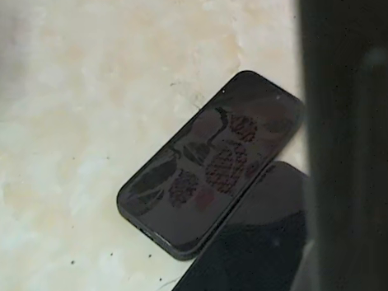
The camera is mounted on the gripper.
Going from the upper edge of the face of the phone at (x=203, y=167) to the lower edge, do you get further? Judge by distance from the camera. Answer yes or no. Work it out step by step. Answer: Normal (right, down, forward): x=-0.03, y=-0.58, z=-0.81
Result: No.
